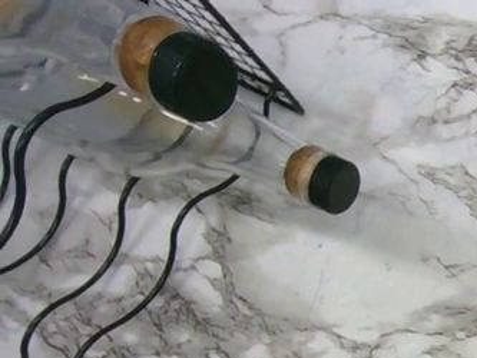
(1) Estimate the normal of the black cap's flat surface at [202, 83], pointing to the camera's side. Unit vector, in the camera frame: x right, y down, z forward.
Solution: (0.56, 0.39, -0.73)
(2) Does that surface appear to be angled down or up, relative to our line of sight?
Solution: down
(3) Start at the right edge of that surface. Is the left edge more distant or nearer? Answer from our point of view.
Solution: nearer
